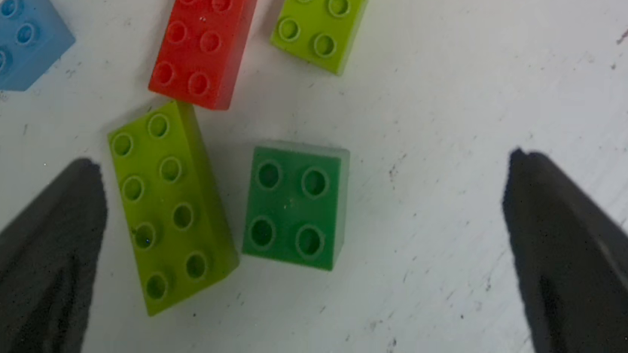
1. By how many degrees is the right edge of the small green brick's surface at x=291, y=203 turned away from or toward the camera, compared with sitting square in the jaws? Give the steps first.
Normal (right, down, forward): x=-0.13, y=0.12, z=-0.98
Line between the fingertips: x=1.00, y=0.00, z=0.00
Result: 7 degrees toward
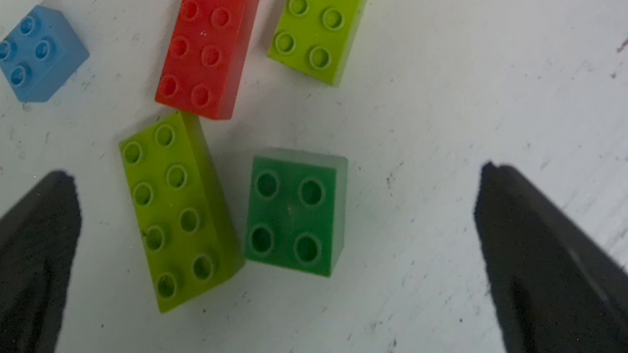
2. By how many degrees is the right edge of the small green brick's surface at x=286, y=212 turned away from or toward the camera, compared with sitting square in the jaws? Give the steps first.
Normal (right, down, forward): x=-0.18, y=0.16, z=-0.97
Line between the fingertips: x=1.00, y=-0.02, z=0.05
Result: 13 degrees toward
